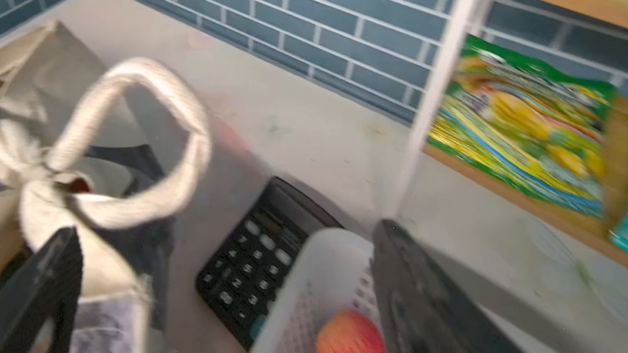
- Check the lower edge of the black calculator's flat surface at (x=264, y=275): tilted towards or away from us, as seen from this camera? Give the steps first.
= Normal (right, down, forward): (0.06, -0.48, -0.88)
Result: Towards
